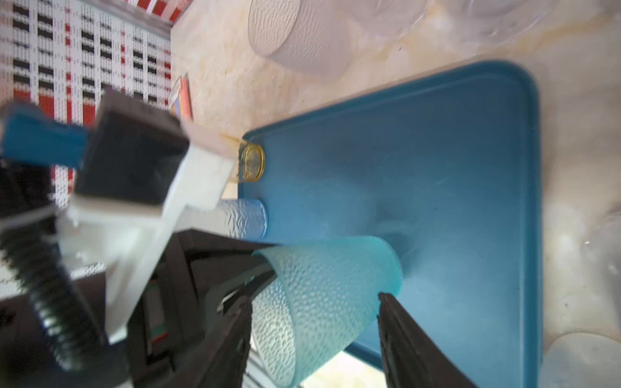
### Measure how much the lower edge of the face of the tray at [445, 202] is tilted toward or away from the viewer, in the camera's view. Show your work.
Normal (right, down, forward): x=-0.64, y=0.01, z=-0.77
Result: away by 2°

